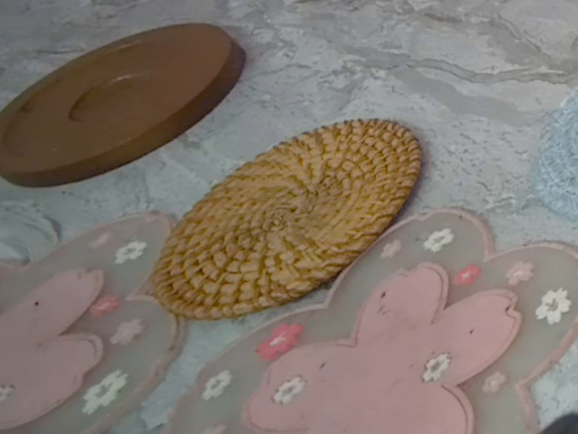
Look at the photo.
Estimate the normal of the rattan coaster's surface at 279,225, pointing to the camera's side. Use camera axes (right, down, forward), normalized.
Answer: x=-0.55, y=-0.63, z=-0.55
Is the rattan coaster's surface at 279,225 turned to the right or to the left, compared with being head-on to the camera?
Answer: left
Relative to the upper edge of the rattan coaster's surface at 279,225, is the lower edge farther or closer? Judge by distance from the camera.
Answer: closer
